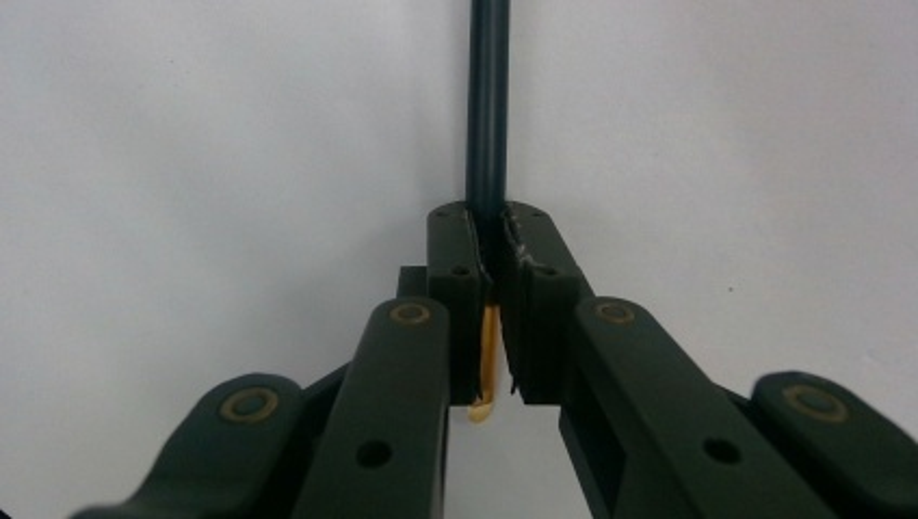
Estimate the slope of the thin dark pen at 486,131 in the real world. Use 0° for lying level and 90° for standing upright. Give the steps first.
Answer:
Ends: upper 489,0; lower 484,247
Axis, lower to upper (right, down, forward): [0.00, -0.95, -0.30]
Up: [0.00, 0.26, -0.97]
Result: 2 degrees.
